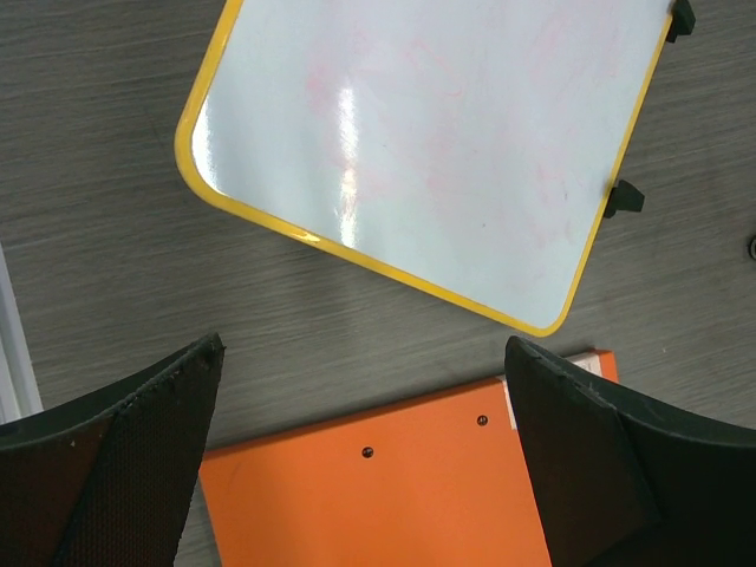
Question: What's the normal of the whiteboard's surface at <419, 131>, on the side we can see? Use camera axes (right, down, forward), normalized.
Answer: [0.55, 0.16, -0.82]

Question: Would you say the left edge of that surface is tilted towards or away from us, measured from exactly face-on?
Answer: Towards

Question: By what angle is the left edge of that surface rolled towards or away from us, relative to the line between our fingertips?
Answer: Towards by 33 degrees

